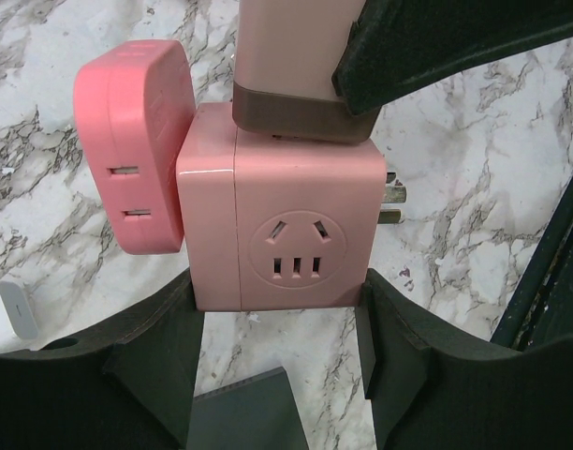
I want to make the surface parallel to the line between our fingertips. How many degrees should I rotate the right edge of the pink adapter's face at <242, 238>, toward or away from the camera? Turn it toward the camera by 6°
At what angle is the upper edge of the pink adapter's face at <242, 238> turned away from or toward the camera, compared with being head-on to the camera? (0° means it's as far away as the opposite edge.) Toward the camera by 32°
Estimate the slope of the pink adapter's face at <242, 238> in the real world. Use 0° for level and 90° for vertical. 43°
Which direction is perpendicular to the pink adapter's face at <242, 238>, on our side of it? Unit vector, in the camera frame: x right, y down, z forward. [0.08, 0.50, -0.86]
